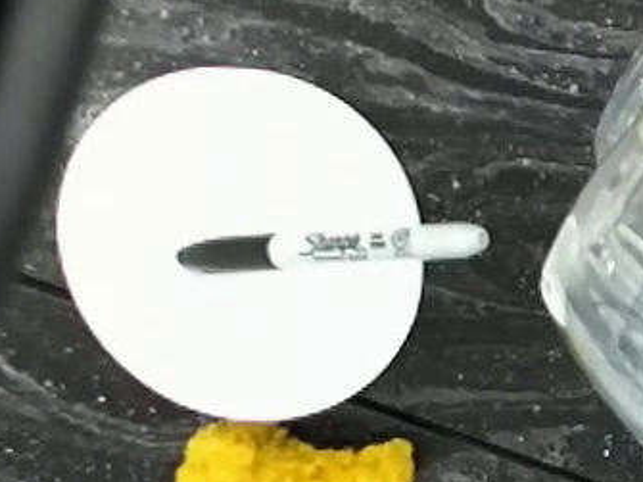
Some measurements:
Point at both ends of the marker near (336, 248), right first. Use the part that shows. (488, 238) and (177, 258)
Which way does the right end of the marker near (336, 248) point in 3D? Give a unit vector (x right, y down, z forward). (0.68, -0.05, -0.73)
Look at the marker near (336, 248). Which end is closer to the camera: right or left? Right.
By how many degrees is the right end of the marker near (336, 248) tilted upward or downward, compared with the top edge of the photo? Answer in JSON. {"direction": "up", "degrees": 4}
